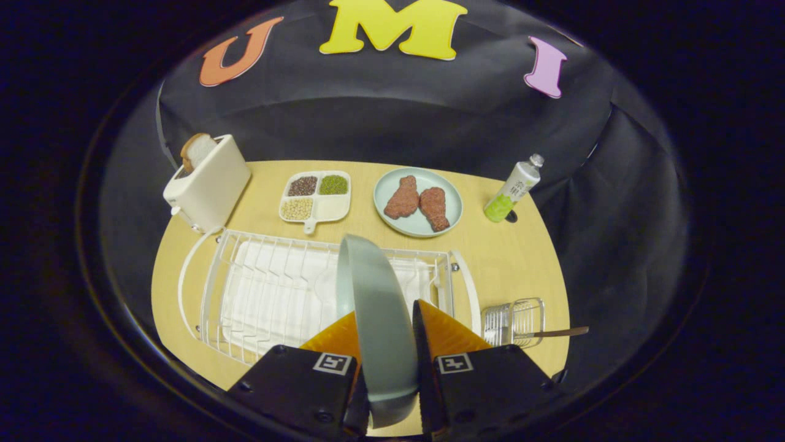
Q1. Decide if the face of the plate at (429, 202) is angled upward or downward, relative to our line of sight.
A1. Up

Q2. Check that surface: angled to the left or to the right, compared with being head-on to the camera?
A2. Right

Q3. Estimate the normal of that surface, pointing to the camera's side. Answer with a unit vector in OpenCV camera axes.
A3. [0.12, -0.56, -0.82]

